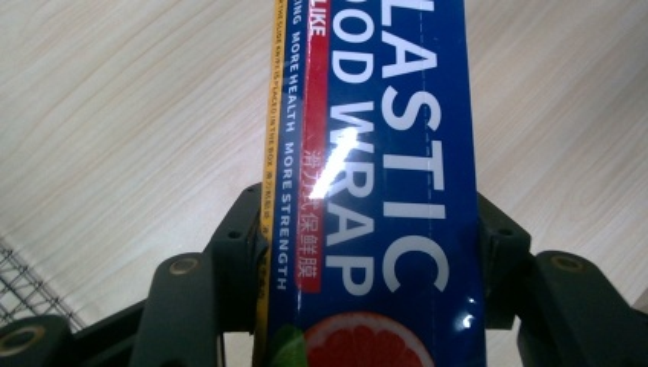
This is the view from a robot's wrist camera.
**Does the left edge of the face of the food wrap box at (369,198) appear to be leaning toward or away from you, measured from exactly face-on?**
toward

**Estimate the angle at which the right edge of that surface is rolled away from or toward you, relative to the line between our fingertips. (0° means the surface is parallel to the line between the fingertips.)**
away by 5°

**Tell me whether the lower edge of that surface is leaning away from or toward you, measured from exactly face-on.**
toward

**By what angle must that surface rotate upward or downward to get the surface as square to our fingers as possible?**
turn it down by 33°

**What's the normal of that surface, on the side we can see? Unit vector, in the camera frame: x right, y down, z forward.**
x=0.09, y=-0.25, z=-0.96

